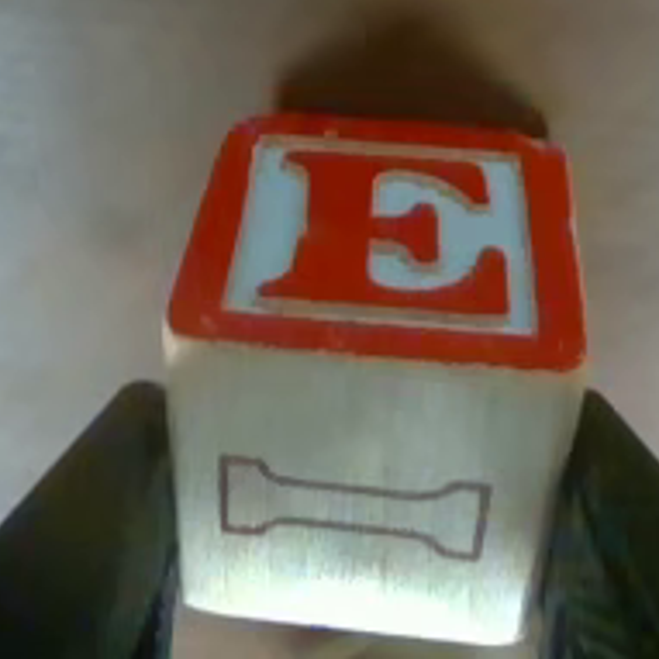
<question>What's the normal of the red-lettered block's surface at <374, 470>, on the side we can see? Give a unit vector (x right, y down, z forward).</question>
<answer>(-0.09, 0.63, -0.77)</answer>
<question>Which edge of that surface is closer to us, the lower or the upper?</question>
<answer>the upper edge</answer>
